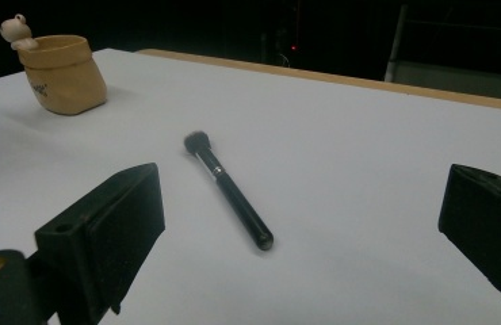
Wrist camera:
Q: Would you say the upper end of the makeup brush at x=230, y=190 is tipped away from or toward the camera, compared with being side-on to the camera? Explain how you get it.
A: Ends: upper x=191, y=133; lower x=270, y=247
Axis, lower to upper (right, down, forward): (-0.44, -0.49, 0.75)
Result: away
